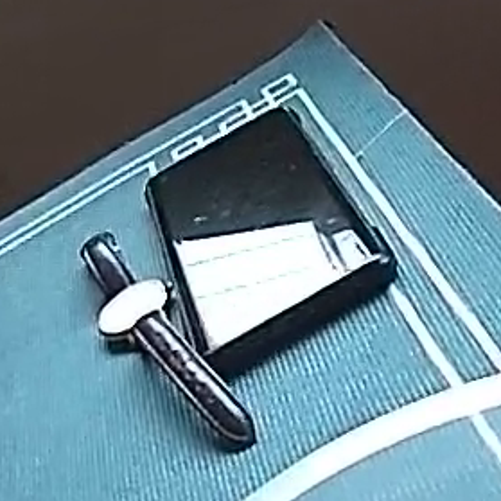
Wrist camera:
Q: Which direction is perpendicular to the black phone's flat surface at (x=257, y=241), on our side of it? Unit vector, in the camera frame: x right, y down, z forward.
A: x=-0.45, y=-0.76, z=-0.48
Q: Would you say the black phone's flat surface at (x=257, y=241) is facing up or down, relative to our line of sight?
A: up
